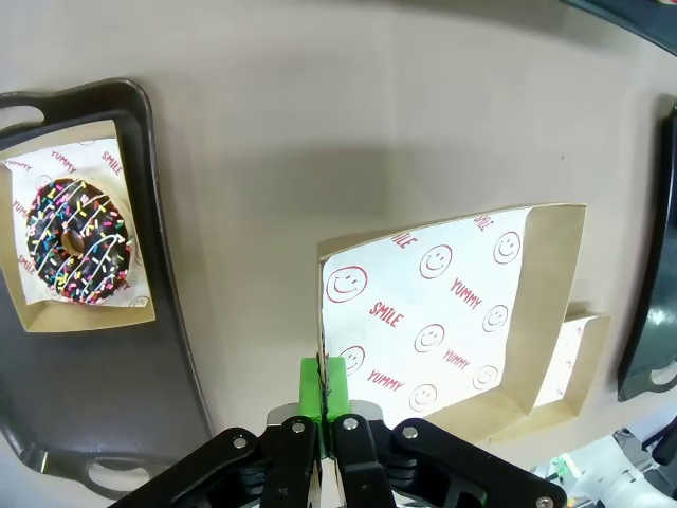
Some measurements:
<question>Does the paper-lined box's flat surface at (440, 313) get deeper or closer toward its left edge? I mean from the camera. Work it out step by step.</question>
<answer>Normal (right, down, forward): (0.36, 0.37, -0.85)
Result: Closer.</answer>
